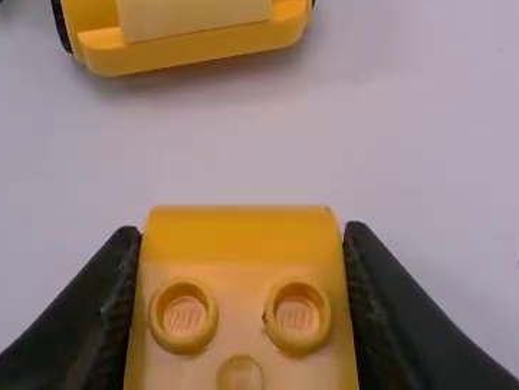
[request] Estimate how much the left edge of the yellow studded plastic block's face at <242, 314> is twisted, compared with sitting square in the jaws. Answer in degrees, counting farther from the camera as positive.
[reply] -1
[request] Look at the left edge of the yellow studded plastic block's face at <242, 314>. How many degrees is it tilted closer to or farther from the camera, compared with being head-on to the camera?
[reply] 0°
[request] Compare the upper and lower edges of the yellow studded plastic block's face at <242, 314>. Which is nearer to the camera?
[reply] the lower edge
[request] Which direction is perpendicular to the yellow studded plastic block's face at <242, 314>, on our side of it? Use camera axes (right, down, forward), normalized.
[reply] x=0.03, y=-0.41, z=-0.91
